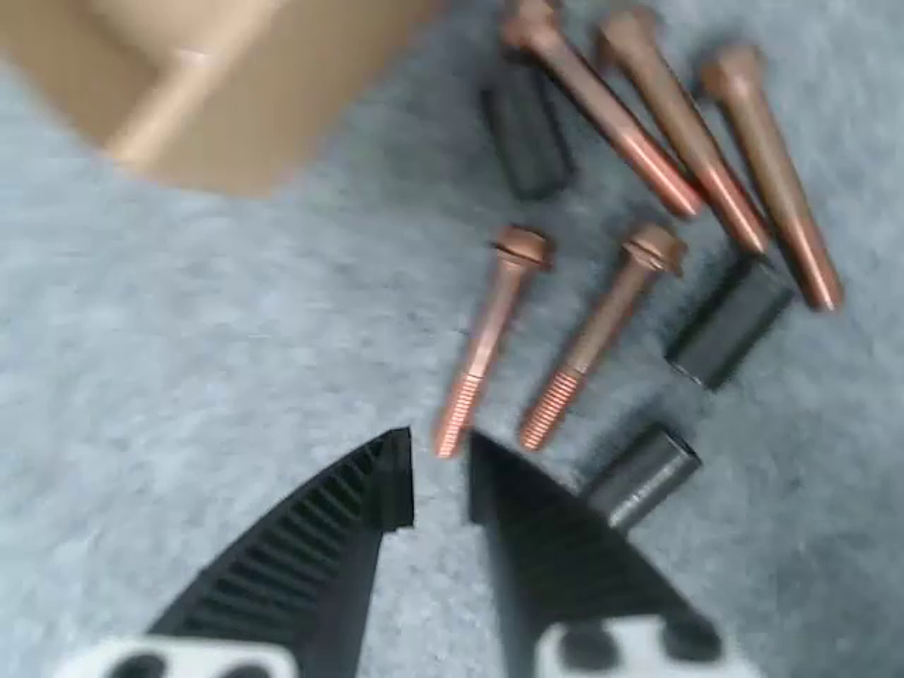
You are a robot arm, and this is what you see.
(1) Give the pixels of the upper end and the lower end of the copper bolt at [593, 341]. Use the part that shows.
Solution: [666, 229] and [524, 447]
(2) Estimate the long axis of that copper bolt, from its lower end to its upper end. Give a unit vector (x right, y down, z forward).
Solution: x=0.48, y=-0.83, z=-0.29
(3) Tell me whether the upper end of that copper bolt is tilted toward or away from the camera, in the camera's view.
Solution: toward
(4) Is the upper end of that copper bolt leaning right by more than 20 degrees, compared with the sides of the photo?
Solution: yes
